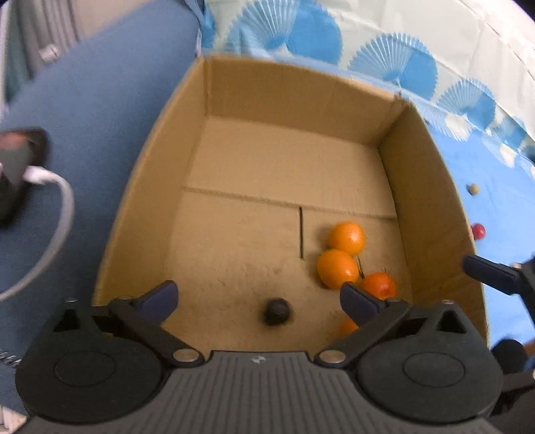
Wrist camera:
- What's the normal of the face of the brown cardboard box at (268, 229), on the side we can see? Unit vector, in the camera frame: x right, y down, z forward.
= [0.15, -0.48, -0.87]
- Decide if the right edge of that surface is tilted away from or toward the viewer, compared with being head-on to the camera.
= away from the viewer
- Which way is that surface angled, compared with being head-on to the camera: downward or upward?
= upward
